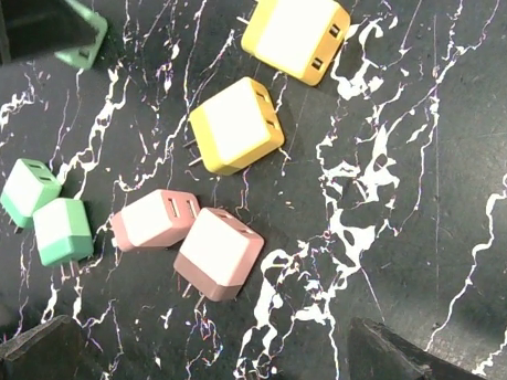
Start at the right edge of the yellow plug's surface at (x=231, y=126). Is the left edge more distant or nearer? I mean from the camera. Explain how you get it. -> Normal (right, down, forward): (-0.46, -0.09, -0.88)
Result: More distant.
